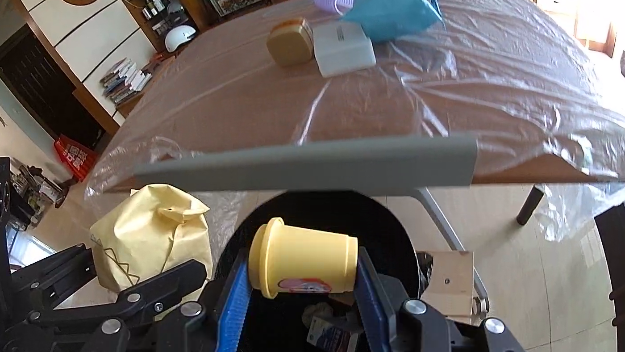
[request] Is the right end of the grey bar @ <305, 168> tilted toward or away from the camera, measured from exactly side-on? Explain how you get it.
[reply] Ends: right <478, 164>; left <132, 179>
Axis, left to right (right, down, forward): [0.94, -0.03, -0.35]
Result: Toward
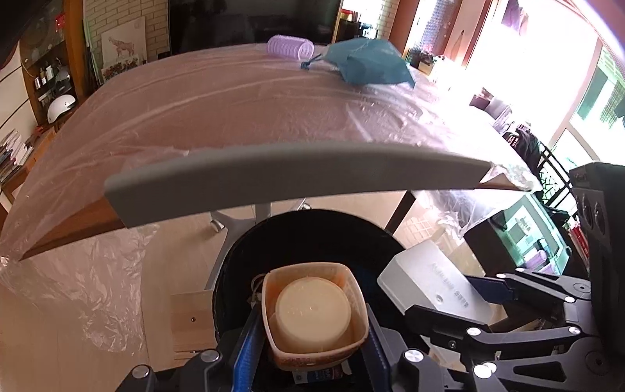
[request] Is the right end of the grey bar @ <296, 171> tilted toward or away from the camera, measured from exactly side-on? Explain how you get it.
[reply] Ends: right <490, 174>; left <106, 208>
Axis, left to right (right, down, forward): [0.96, -0.10, 0.27]
Result: Away
